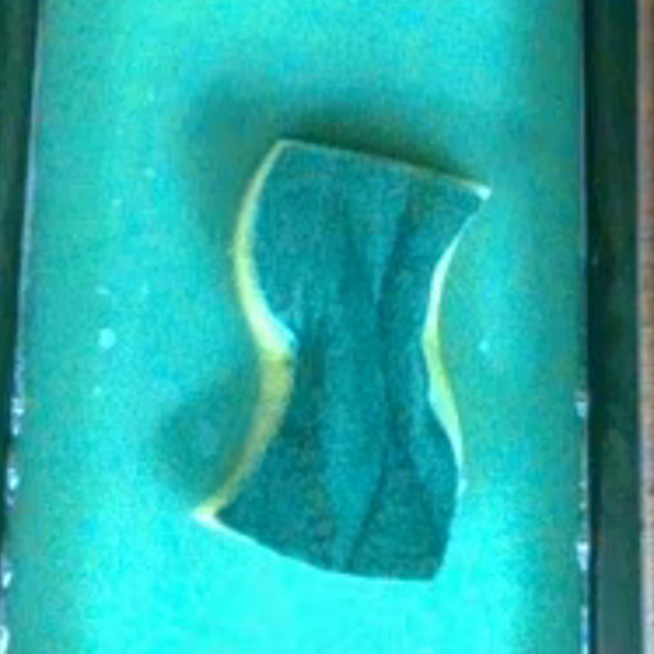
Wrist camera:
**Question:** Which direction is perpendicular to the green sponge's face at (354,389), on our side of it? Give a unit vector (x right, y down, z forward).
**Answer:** x=0.07, y=0.04, z=-1.00

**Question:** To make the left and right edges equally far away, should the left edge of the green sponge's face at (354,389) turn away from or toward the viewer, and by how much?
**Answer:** Turn it away from the viewer by 5°.

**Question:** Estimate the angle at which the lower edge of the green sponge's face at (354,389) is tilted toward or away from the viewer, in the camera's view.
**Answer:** Away by 5°.

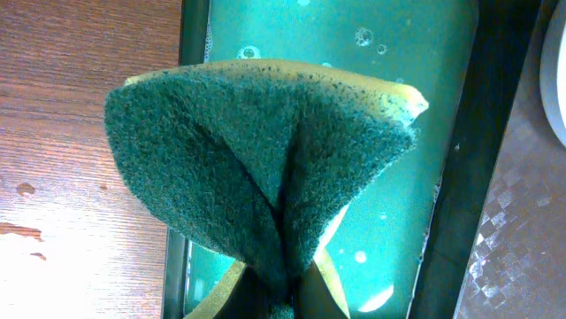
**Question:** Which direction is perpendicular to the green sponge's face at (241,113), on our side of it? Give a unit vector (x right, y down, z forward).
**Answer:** x=-0.02, y=0.26, z=-0.97

